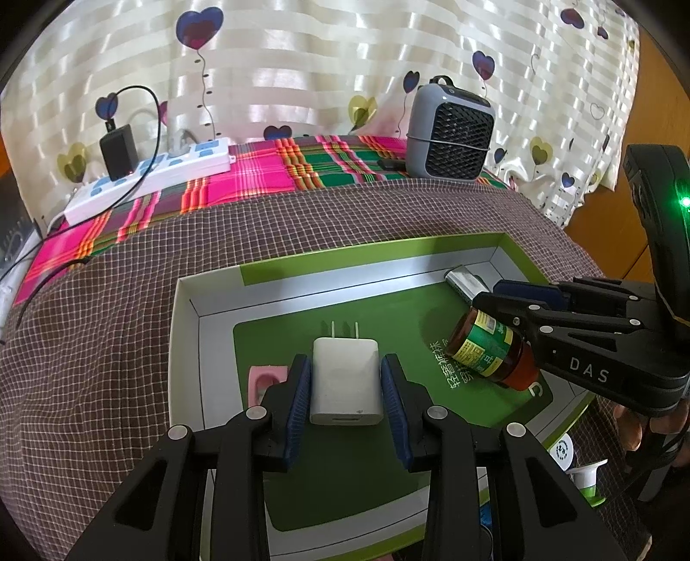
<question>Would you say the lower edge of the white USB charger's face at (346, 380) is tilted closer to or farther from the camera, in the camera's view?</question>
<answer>closer</answer>
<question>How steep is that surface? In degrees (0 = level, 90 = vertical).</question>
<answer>2 degrees</answer>
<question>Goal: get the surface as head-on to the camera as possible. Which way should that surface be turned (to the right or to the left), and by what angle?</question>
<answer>turn it 6 degrees left</answer>
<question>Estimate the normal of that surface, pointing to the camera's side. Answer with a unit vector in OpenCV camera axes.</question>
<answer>[0.09, -0.65, -0.75]</answer>
